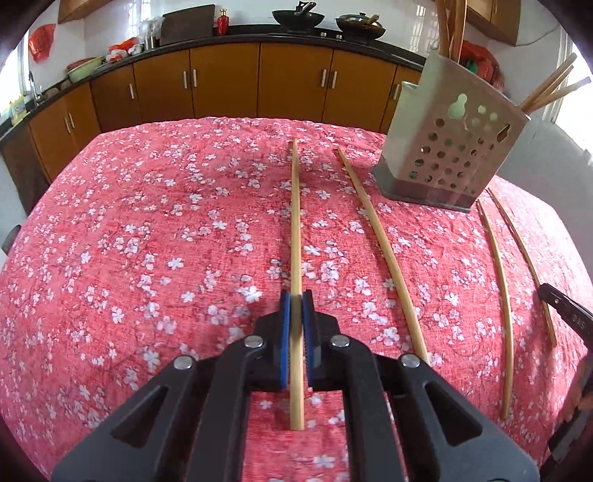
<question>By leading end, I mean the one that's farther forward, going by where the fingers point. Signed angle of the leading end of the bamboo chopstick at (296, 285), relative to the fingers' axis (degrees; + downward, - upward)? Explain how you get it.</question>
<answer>Ends: upper (294, 138); lower (297, 430)
Axis, lower to upper (right, down, forward): x=-0.01, y=-0.79, z=0.62
Fingers: x=-0.01, y=-0.26, z=0.97
Result: -37</answer>
